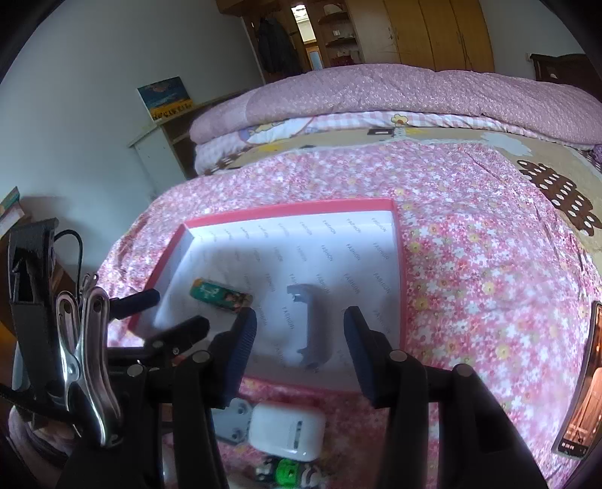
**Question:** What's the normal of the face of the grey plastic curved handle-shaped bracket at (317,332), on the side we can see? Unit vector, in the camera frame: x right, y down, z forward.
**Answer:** (-0.28, -0.63, -0.73)

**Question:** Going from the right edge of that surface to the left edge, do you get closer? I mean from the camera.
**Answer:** No.

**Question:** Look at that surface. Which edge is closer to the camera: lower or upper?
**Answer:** Lower.

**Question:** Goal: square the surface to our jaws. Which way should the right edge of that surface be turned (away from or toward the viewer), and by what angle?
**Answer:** Turn it away from the viewer by 16 deg.

